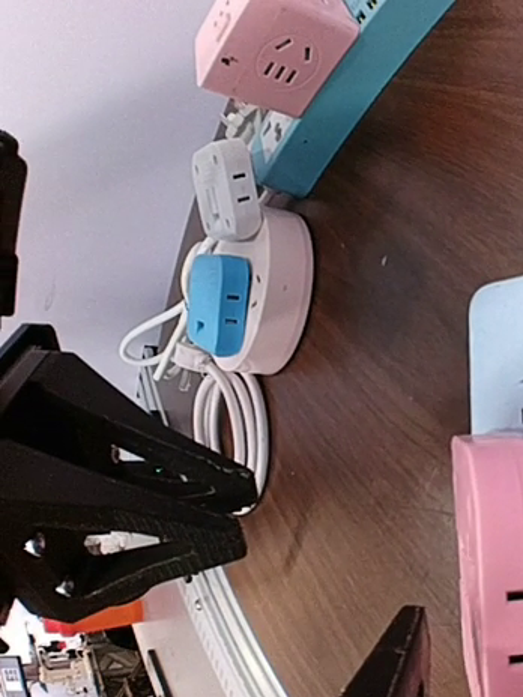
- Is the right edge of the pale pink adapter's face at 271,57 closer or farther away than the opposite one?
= farther away
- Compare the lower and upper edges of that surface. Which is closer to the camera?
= upper
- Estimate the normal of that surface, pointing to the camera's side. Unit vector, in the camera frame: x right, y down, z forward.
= (0.23, 0.83, -0.51)
